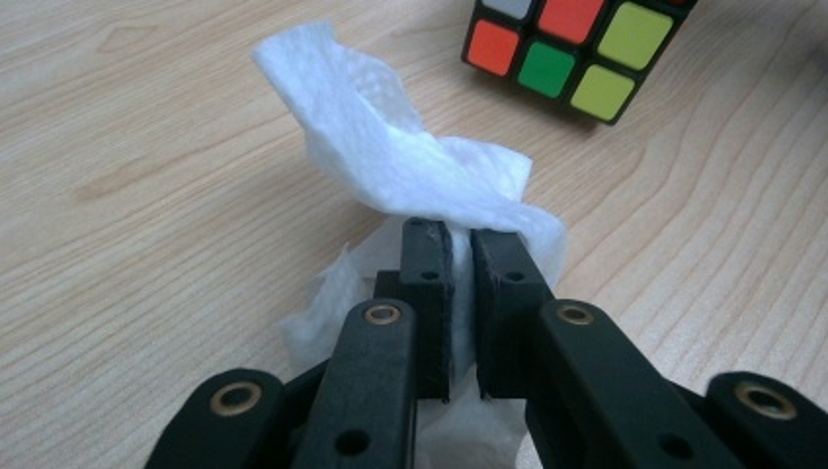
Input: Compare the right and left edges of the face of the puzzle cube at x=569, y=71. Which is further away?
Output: The left edge.
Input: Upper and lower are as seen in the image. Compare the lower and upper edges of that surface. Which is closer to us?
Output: The upper edge.
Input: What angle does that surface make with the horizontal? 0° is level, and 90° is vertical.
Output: 80°.
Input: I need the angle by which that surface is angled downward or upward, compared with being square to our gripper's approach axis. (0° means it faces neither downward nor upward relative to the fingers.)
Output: Downward by 30°.
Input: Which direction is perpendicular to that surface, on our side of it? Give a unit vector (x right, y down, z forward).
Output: (-0.46, 0.66, -0.60)
